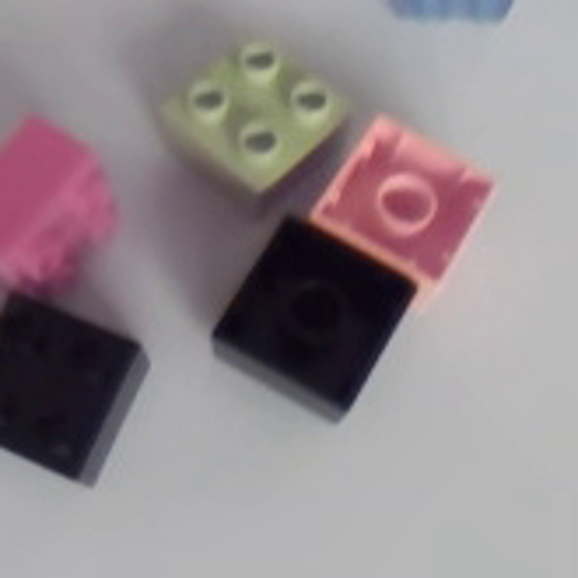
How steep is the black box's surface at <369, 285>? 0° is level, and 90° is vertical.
5°
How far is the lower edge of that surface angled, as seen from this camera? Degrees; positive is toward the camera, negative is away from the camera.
17
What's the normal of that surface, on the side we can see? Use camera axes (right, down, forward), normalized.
(-0.02, -0.28, -0.96)
